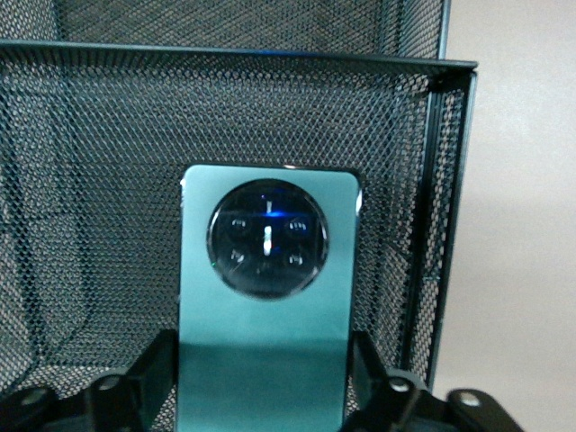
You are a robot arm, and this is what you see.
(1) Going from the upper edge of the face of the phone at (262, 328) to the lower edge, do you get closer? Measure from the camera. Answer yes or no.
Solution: no
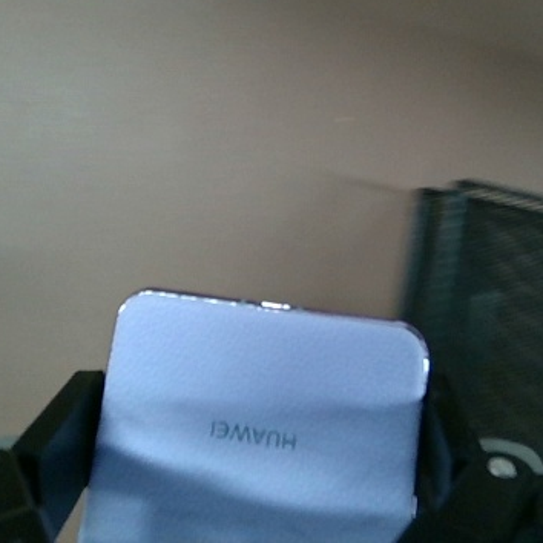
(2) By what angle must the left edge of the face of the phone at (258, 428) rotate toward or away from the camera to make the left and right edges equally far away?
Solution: turn it 6° toward the camera
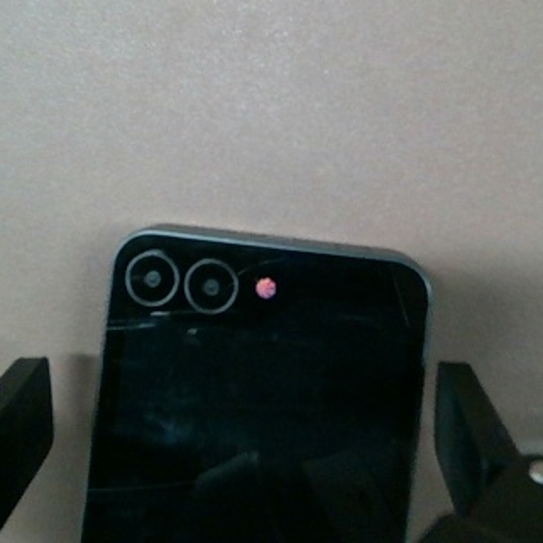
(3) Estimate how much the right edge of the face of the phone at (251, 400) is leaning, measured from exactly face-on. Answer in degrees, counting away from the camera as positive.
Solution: -6
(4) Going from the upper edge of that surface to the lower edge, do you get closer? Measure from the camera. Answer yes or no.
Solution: no
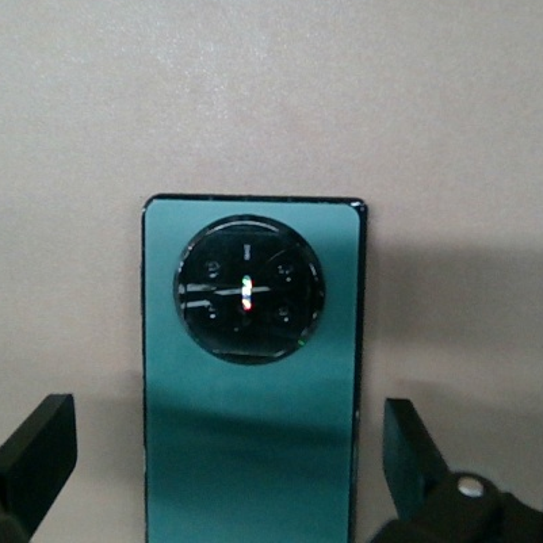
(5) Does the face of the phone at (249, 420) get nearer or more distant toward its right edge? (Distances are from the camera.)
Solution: nearer
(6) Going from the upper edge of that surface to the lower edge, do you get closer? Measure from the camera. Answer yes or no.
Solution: no
